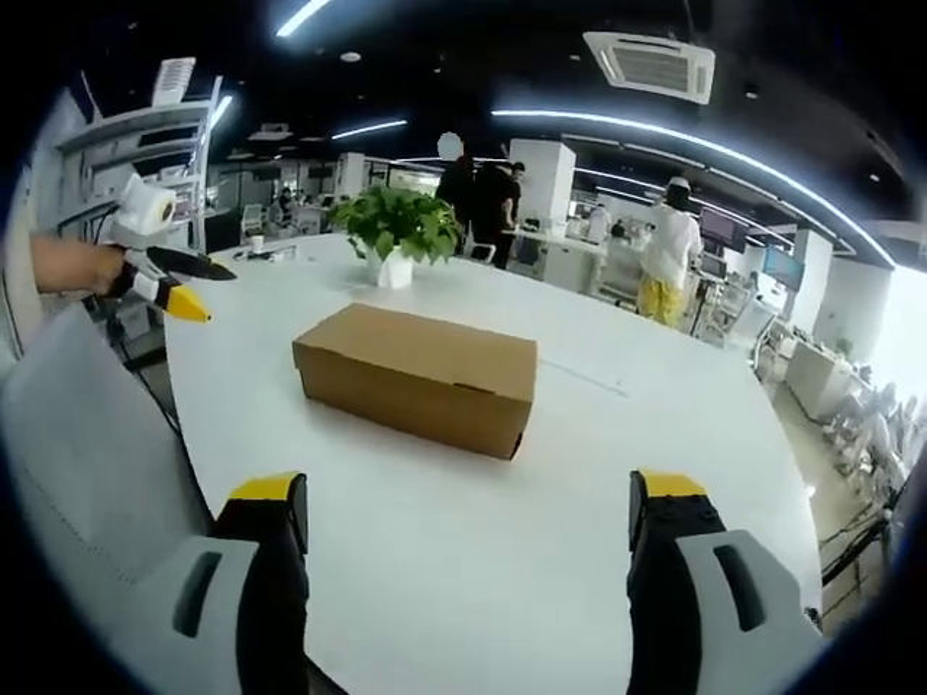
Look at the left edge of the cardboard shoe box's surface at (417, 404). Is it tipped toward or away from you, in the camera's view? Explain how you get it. Normal (right, down, forward): x=-0.25, y=0.45, z=-0.86
Result: away
